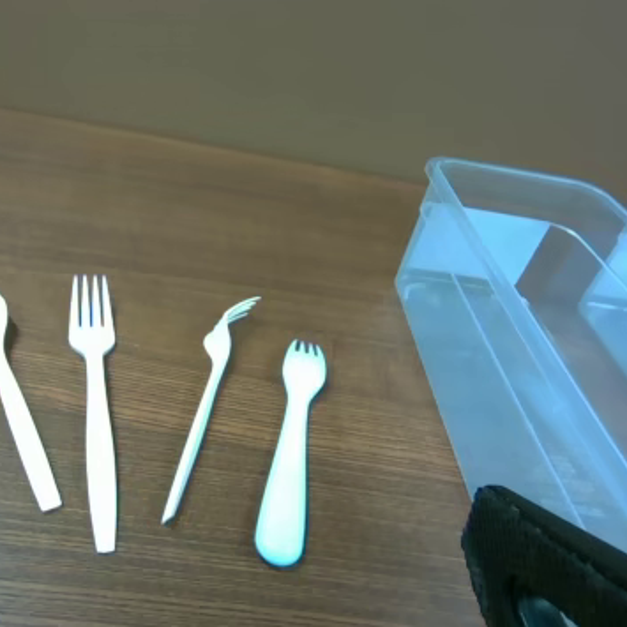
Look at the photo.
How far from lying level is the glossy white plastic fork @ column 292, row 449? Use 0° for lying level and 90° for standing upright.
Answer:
0 degrees
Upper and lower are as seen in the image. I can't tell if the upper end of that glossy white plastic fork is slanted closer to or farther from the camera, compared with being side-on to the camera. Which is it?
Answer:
farther
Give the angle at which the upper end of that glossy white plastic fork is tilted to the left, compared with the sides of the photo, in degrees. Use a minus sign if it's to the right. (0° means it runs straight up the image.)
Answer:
-9
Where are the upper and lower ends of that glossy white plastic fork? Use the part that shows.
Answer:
column 310, row 342 and column 274, row 565
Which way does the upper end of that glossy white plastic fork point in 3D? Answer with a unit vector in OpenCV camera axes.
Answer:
(0.09, -0.58, 0.81)
